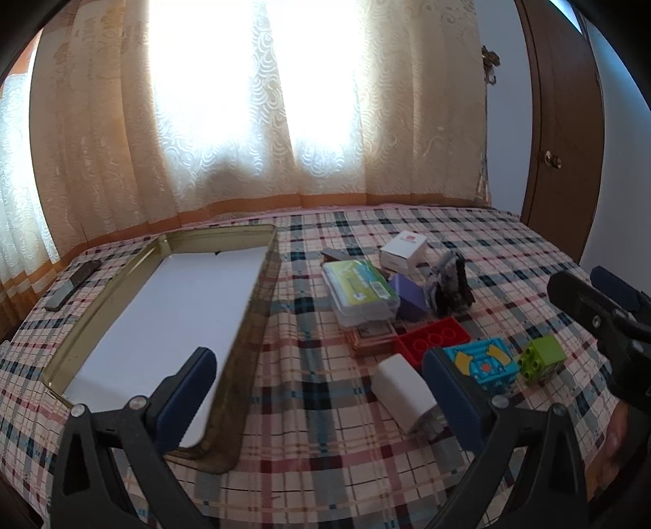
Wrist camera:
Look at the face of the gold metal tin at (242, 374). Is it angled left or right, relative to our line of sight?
Right
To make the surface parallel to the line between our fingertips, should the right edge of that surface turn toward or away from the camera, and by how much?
Turn it 86 degrees toward the camera
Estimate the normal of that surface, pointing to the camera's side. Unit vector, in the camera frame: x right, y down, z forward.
[1.00, -0.03, -0.02]
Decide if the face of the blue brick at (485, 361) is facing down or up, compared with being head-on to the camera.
Up
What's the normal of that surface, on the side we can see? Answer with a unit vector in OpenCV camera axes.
[-0.02, -0.85, -0.53]
